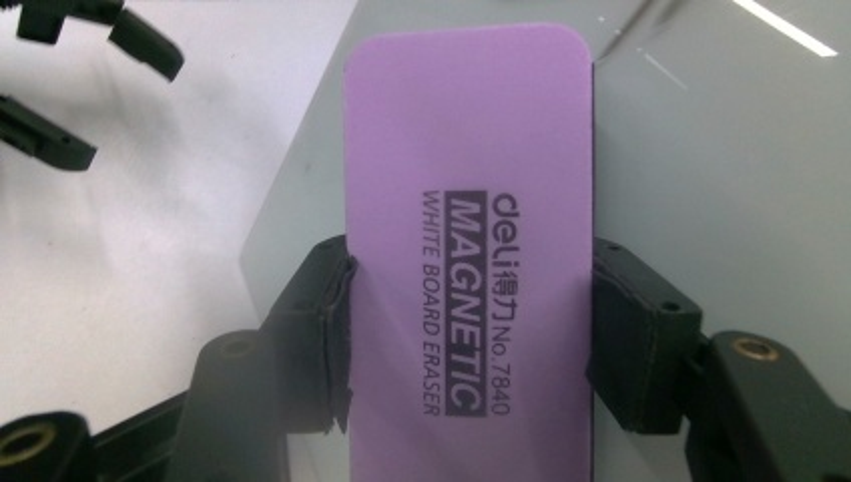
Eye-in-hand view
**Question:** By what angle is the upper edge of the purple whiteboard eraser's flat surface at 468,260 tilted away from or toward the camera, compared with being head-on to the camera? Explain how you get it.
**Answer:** Normal (right, down, forward): [-0.15, 0.02, -0.99]
Result: 4° toward

